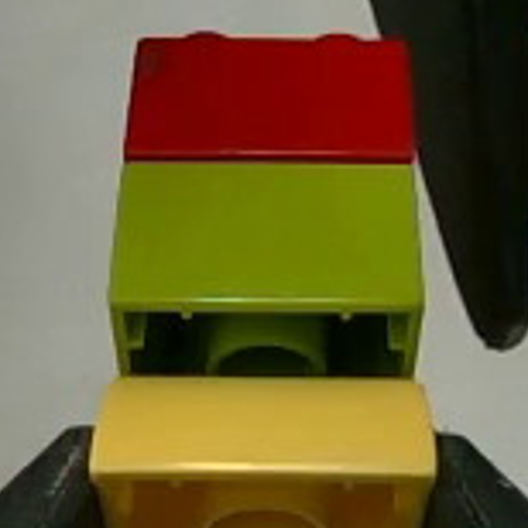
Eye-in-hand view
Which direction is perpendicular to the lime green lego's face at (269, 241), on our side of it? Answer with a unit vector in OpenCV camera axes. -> x=0.00, y=-0.58, z=-0.82
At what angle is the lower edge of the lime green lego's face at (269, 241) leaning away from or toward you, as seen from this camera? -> Toward by 36°.
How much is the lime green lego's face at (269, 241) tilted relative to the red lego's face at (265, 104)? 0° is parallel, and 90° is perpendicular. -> 3°.
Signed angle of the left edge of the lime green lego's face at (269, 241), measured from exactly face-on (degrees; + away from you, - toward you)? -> 0
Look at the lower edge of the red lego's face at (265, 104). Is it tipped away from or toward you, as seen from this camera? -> Toward.
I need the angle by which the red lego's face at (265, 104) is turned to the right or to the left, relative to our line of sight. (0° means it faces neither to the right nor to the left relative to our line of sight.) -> 0°.
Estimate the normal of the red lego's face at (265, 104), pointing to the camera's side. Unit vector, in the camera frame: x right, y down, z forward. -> x=0.00, y=-0.61, z=-0.79
